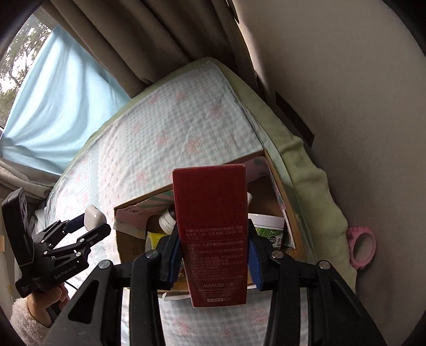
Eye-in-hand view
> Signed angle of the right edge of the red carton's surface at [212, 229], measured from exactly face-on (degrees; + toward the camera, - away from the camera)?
-1
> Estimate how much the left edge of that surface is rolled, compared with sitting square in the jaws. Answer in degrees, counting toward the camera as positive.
1
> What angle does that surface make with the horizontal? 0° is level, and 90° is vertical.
28°
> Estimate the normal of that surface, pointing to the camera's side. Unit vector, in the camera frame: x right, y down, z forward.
x=0.02, y=0.00, z=-1.00
